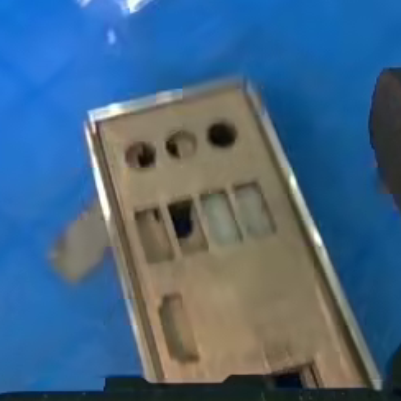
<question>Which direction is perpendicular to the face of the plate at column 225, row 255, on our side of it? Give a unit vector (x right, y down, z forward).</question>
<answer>[0.00, -0.33, -0.95]</answer>
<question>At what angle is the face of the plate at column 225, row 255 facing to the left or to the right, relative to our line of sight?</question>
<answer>Right by 2°</answer>
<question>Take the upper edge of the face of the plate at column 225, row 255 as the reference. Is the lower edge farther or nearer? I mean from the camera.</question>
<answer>Nearer</answer>
